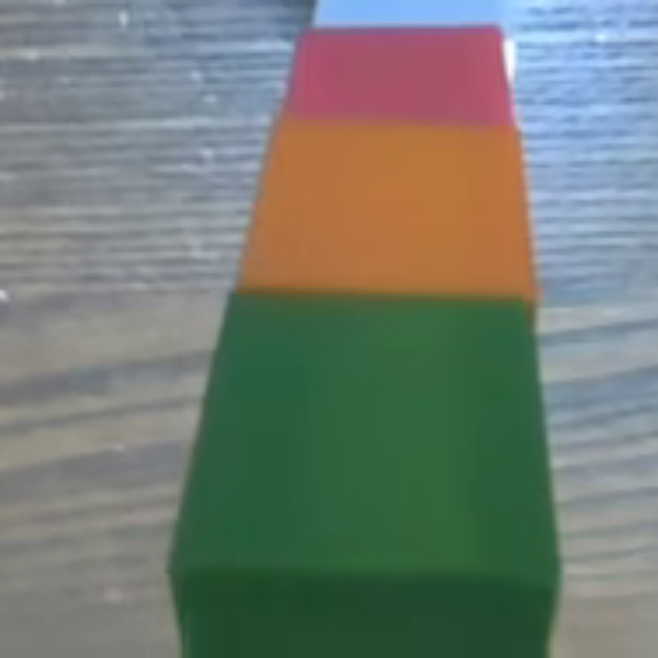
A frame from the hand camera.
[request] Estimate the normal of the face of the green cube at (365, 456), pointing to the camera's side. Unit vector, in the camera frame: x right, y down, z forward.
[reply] [-0.01, -0.70, -0.71]
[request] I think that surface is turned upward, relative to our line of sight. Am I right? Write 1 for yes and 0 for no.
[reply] 1
